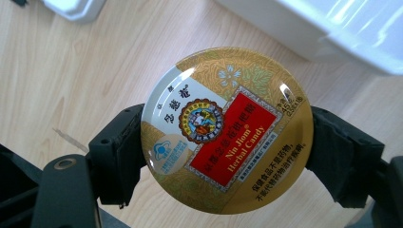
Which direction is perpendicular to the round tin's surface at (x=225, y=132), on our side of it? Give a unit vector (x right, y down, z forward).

[-0.04, 0.14, -0.99]

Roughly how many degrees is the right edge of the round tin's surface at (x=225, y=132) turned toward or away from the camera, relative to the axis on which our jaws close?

2° toward the camera.

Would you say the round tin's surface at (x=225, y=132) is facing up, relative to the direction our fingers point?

Yes.

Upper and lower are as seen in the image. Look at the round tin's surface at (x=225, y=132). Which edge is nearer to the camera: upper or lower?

The upper edge.

